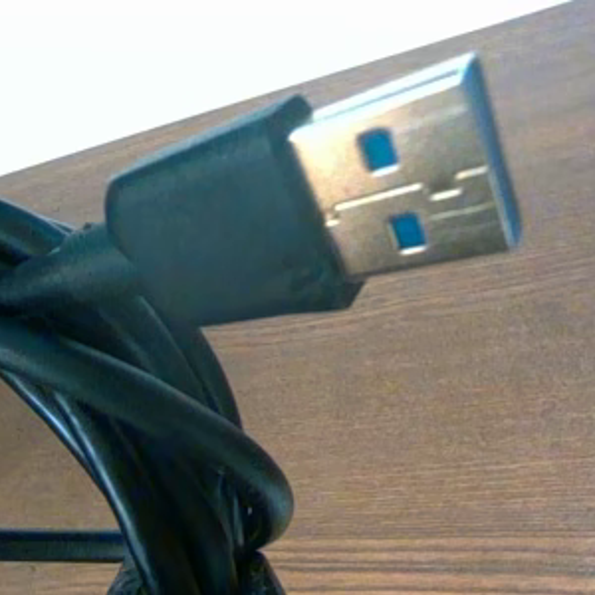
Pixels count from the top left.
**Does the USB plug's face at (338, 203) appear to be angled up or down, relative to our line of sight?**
Down.

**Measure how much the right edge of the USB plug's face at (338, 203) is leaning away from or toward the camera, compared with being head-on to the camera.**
4 degrees toward.

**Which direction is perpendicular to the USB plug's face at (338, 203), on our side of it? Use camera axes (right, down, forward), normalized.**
[-0.13, 0.36, -0.92]

